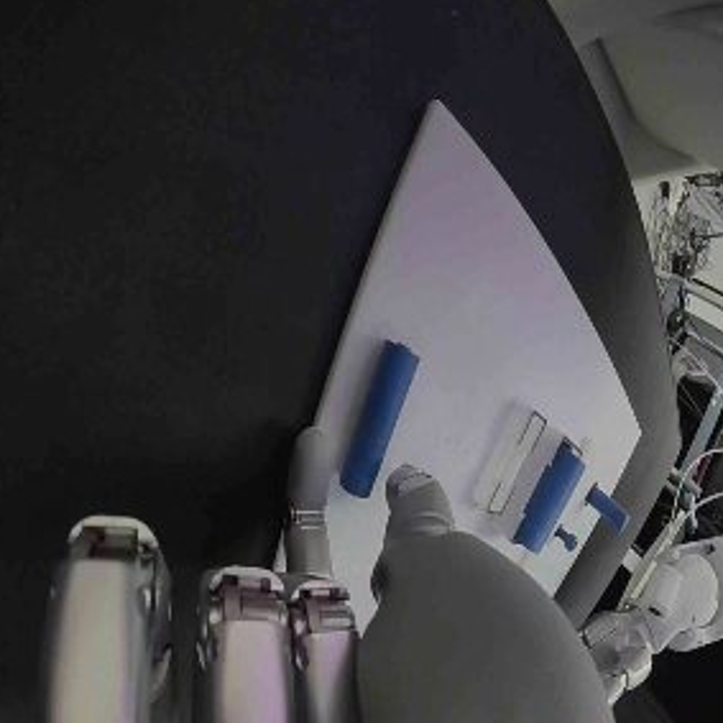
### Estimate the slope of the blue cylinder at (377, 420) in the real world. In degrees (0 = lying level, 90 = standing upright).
1 degree

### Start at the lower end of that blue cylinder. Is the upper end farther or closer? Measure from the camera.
closer

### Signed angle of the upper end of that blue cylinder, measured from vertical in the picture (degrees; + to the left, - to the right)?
-19

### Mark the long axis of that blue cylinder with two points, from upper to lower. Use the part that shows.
(403, 345) and (352, 495)

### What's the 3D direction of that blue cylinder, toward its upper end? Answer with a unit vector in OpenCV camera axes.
[0.37, -0.93, -0.08]

